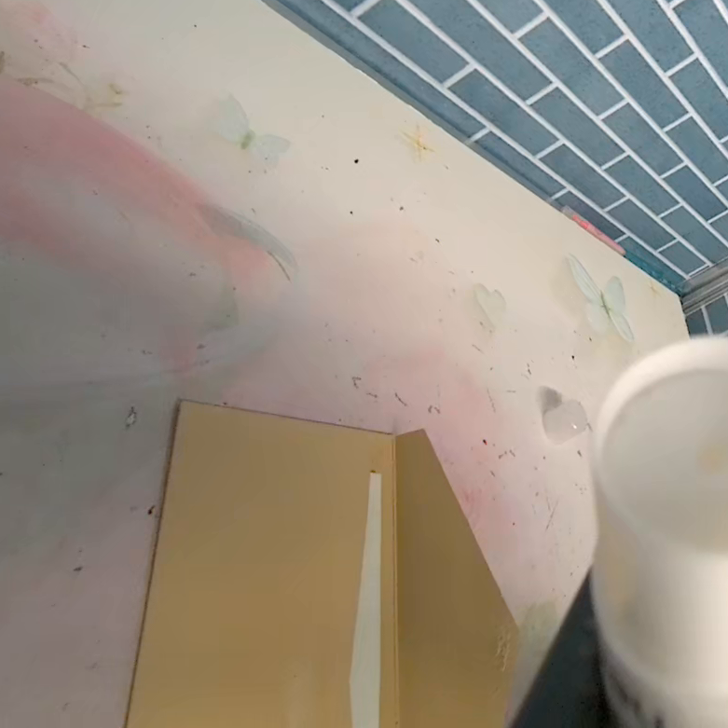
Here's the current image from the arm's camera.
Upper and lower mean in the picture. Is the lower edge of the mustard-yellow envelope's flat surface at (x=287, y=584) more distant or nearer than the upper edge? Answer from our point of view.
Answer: nearer
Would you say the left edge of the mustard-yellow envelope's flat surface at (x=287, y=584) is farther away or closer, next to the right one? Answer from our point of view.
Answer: closer
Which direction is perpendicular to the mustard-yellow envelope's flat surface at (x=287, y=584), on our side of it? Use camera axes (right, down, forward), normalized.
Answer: [0.62, -0.37, -0.70]
